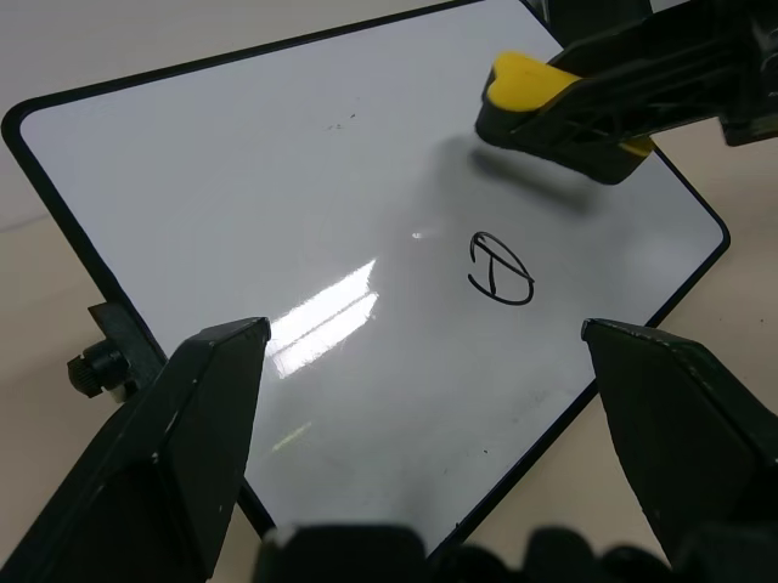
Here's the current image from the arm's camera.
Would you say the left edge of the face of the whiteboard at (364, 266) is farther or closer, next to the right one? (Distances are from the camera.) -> Closer
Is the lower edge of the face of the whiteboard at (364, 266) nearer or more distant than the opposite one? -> Nearer
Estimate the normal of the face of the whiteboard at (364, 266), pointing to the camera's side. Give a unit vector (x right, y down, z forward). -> x=0.33, y=-0.40, z=-0.85
